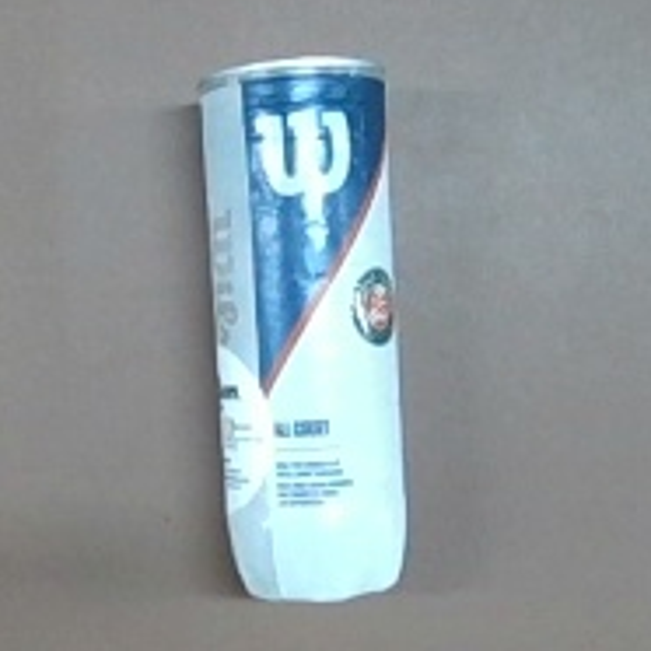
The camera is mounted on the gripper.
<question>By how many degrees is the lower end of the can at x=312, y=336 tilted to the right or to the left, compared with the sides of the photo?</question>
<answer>3° to the right</answer>
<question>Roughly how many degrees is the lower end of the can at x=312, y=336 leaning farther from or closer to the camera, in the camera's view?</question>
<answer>1° farther from the camera</answer>
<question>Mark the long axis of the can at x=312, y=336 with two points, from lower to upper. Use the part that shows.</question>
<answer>x=325, y=600 and x=299, y=58</answer>
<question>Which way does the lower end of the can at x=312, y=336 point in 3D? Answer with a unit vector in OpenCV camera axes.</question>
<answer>[0.05, 1.00, 0.01]</answer>
